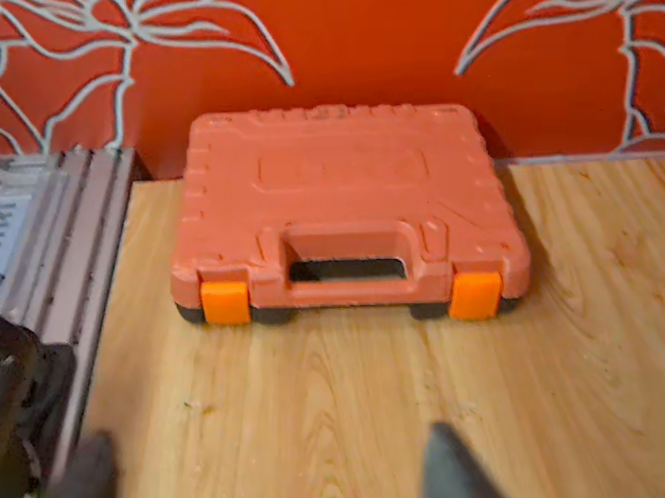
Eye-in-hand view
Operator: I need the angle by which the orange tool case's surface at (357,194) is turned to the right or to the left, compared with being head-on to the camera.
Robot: 2° to the right
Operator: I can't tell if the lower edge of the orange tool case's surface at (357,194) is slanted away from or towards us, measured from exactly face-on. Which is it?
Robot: towards us
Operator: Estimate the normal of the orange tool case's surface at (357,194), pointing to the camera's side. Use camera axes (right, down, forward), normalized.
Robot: (0.00, -0.65, -0.76)
